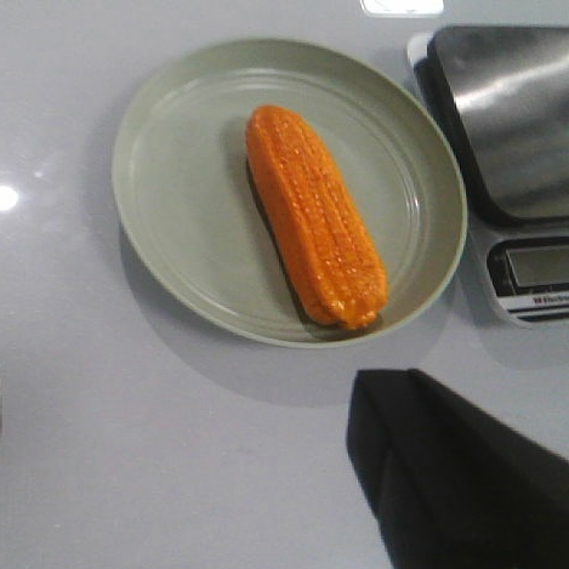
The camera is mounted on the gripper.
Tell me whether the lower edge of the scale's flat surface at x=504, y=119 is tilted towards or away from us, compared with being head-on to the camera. Towards.
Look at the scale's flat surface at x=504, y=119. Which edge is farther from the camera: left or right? Right.
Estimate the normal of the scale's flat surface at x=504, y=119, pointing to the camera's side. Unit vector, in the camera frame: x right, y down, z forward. [0.30, -0.37, -0.88]
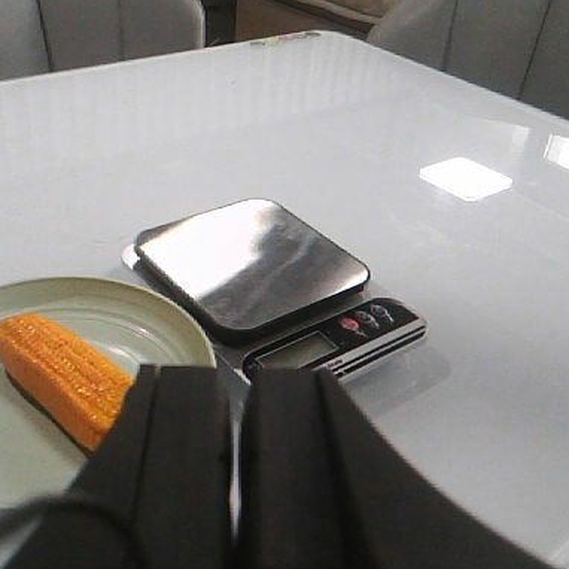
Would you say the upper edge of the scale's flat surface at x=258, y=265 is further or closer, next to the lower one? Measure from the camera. Further.
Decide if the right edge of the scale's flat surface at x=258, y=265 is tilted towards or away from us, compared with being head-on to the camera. Away.
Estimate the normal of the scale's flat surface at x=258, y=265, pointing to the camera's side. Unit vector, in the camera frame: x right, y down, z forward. [0.11, -0.81, -0.58]
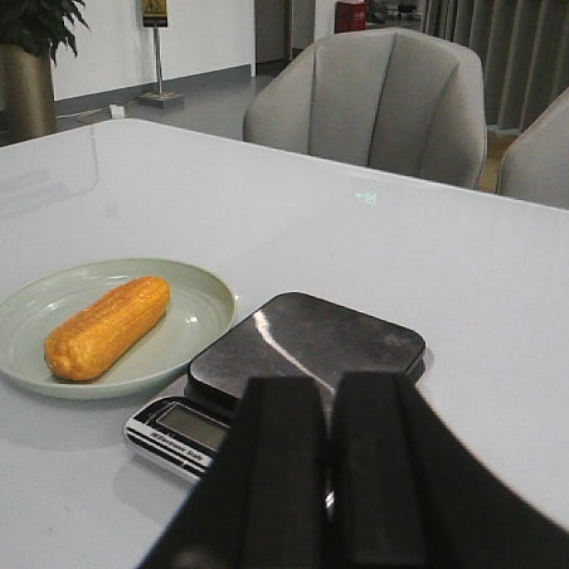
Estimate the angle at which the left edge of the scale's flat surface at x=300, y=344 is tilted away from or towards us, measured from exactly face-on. 2° towards.
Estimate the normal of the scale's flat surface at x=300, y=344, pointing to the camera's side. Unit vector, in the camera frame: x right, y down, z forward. [0.01, -0.87, -0.49]
